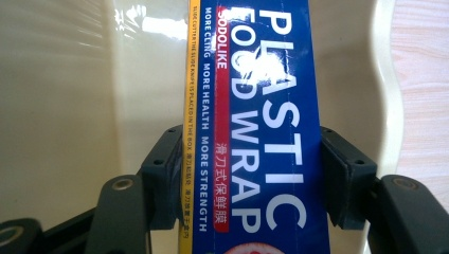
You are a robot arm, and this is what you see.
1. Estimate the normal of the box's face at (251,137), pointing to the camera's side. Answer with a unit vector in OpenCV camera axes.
x=0.07, y=-0.19, z=-0.98
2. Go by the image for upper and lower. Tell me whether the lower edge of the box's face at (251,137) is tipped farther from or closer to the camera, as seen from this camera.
Closer to the camera
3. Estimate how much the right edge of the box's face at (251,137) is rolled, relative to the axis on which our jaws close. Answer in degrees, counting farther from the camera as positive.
4
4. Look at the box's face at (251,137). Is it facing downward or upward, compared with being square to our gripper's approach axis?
Upward
